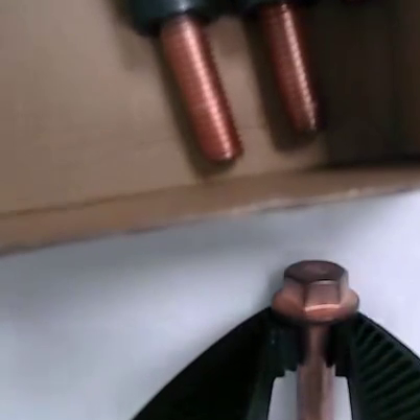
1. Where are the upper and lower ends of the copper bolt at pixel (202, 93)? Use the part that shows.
(173, 17) and (228, 161)
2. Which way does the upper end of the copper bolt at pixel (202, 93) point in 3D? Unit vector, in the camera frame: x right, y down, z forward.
x=-0.36, y=-0.92, z=-0.14
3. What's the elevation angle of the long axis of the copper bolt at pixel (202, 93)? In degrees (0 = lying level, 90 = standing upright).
4°.
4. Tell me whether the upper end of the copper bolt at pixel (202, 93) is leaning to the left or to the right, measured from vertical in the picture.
Left.
